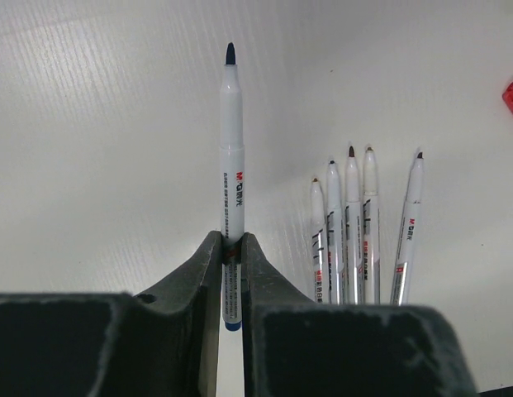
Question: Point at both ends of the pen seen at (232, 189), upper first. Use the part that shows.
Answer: (233, 43) and (232, 330)

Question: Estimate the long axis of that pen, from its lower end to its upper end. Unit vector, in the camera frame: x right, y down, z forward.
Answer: [0.03, -0.95, -0.32]

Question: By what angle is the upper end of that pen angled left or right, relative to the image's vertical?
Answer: 0 degrees.

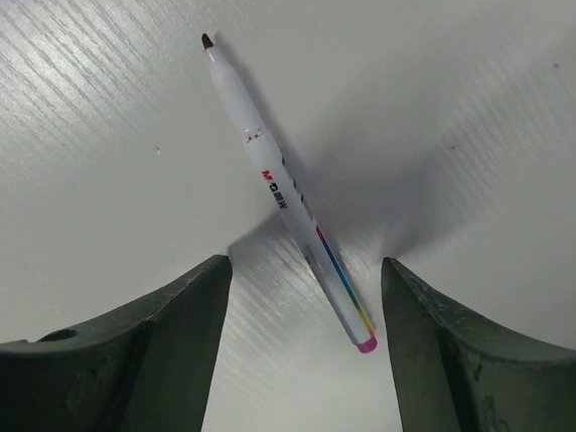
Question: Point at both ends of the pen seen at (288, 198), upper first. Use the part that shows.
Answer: (201, 35) and (370, 351)

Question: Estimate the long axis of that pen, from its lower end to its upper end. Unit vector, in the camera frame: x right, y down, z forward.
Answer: [-0.45, -0.83, -0.34]

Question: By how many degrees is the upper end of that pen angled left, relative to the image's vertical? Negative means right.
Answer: 28

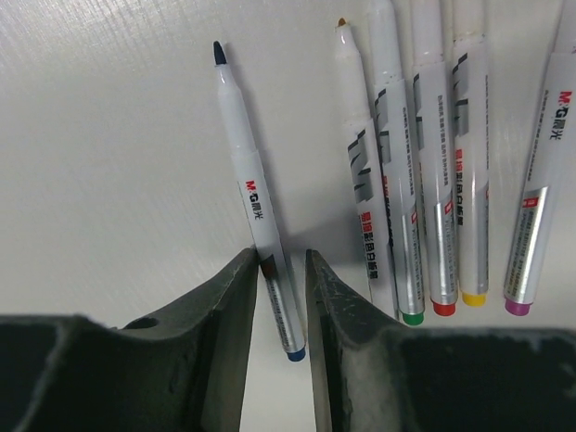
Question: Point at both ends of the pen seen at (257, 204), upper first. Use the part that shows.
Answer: (215, 41) and (298, 361)

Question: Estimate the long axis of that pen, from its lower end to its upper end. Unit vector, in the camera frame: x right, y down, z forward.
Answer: [-0.20, -0.89, -0.40]

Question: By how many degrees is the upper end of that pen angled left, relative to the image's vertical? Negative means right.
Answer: 14

